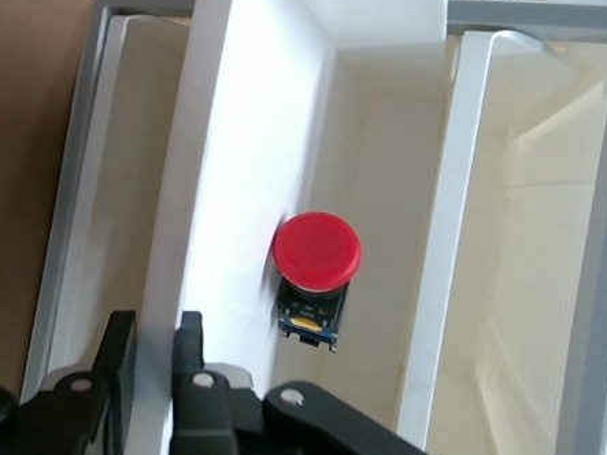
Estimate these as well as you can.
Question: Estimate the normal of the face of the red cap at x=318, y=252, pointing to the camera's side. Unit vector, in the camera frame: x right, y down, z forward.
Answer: [0.03, -0.48, -0.88]

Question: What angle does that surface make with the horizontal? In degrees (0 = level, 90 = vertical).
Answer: 86 degrees

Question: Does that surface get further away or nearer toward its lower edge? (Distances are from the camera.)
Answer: nearer

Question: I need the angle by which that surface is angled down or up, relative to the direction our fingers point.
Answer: up by 43 degrees

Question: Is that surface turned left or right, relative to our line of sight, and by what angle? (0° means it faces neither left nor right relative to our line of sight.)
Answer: right by 4 degrees

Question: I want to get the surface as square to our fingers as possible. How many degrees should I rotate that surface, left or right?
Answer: turn it right by 10 degrees

